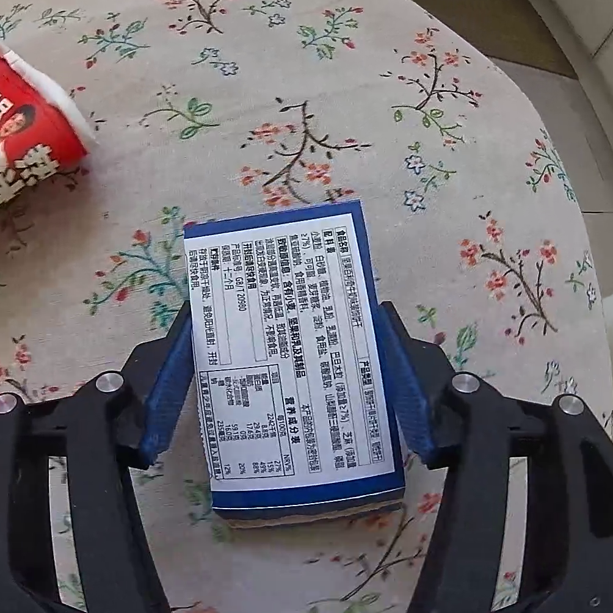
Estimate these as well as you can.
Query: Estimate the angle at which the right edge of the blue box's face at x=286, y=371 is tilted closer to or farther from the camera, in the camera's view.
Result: Closer by 4 degrees.
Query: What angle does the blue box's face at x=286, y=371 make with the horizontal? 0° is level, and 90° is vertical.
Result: 7 degrees.
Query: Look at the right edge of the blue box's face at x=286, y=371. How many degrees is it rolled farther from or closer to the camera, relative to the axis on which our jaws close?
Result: Closer by 4 degrees.
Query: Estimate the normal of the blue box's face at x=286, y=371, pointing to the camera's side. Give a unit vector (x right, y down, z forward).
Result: [-0.02, -0.15, -0.99]
